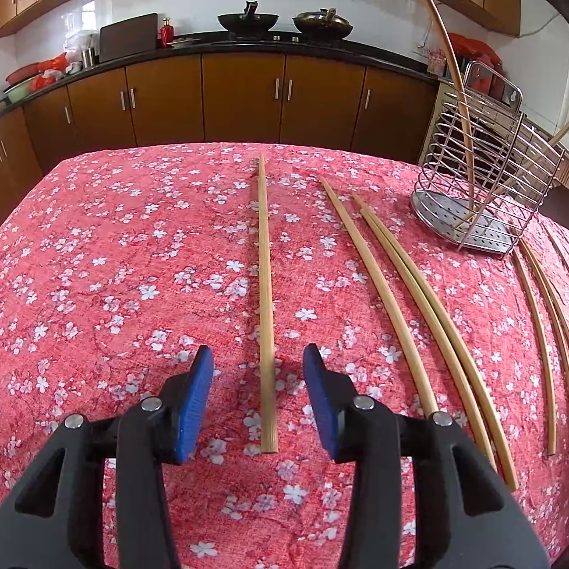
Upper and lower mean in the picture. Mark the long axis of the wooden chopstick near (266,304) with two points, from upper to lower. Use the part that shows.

(261,154) and (269,452)

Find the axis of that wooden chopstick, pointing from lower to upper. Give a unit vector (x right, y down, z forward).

[-0.06, -0.78, 0.62]

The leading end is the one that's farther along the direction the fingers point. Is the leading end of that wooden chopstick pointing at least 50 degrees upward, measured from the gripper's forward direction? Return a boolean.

false

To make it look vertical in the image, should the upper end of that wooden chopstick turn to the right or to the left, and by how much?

turn it 2 degrees right

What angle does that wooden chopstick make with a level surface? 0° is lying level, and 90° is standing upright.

0 degrees

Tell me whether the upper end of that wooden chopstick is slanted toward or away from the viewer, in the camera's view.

away

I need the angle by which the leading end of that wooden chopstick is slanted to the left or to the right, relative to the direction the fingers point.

0 degrees

